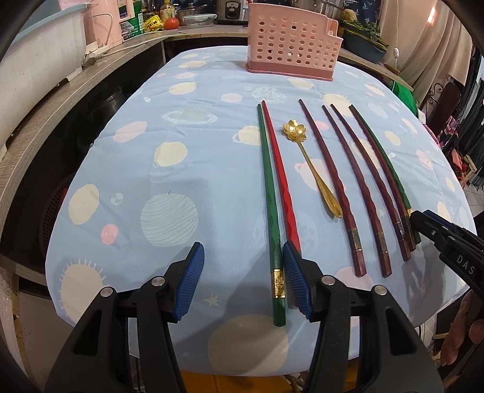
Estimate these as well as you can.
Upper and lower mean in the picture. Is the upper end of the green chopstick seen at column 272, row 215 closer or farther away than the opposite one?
Farther away
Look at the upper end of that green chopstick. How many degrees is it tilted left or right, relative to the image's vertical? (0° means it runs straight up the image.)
5 degrees left
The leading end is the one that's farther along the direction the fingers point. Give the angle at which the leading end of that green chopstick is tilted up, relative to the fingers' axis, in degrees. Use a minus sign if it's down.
42
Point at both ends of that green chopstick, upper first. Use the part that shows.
column 258, row 104 and column 279, row 327
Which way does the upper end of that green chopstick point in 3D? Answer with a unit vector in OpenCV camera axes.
[-0.01, -0.85, 0.53]
